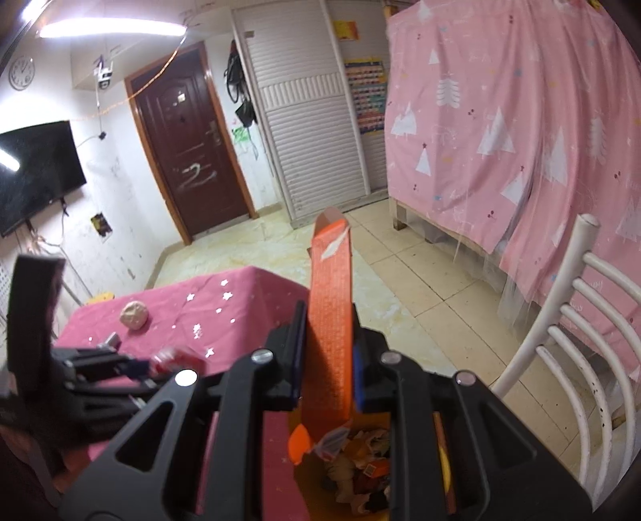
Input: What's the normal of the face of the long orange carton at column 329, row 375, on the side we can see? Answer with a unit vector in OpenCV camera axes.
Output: (-0.46, -0.45, -0.76)
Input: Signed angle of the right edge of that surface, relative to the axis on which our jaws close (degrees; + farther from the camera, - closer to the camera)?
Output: -27
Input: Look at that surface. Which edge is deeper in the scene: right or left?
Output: the left edge
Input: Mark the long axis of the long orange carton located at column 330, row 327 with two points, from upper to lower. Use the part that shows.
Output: column 334, row 208 and column 324, row 443
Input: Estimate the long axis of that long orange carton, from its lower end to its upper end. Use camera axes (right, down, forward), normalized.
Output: (0.06, -0.83, 0.56)
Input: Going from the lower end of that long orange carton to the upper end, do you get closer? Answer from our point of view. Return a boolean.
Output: false
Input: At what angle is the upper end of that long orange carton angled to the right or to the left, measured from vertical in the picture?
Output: 2 degrees to the right
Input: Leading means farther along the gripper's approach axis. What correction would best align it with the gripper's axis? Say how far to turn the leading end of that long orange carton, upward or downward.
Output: turn it 39 degrees downward
